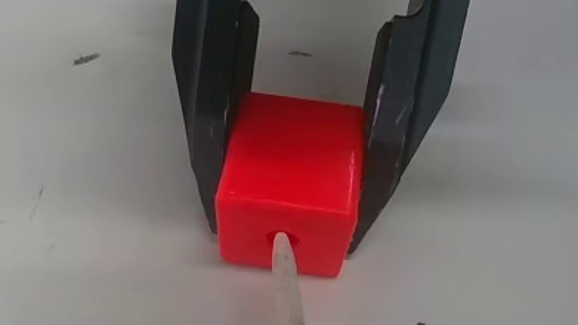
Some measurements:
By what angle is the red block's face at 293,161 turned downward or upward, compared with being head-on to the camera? Upward by 35 deg.
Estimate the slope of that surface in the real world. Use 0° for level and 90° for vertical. 2 deg.
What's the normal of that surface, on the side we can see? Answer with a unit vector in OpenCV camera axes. (0.06, -0.57, -0.82)
